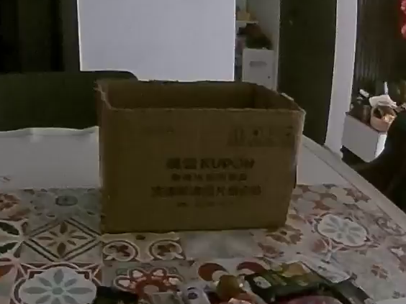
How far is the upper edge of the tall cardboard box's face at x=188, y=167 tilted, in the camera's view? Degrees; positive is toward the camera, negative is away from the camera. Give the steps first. Normal (right, down, forward): x=0.24, y=0.37, z=-0.89
Result: 25
